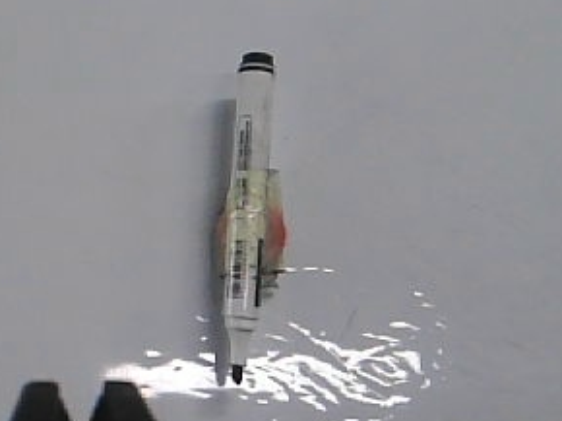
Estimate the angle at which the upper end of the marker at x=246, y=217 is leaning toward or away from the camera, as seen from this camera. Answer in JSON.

{"direction": "away", "degrees": 10}

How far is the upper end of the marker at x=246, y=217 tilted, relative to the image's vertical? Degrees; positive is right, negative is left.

4

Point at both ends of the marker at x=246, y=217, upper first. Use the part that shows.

x=258, y=53 and x=236, y=383

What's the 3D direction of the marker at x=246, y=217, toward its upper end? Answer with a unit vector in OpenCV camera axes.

x=0.06, y=-0.98, z=0.18

